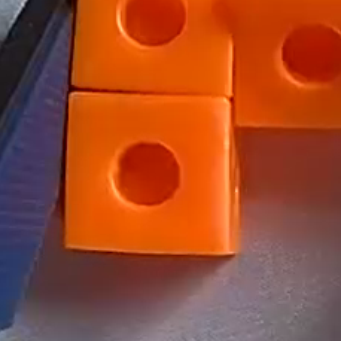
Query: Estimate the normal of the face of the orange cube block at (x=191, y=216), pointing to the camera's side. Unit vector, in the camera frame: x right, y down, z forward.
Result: (-0.07, 0.17, -0.98)
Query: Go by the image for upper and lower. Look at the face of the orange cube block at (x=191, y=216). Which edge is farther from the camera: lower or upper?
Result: The lower edge.
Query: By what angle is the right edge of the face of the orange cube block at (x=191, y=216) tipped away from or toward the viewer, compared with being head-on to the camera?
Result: 3° toward the viewer.
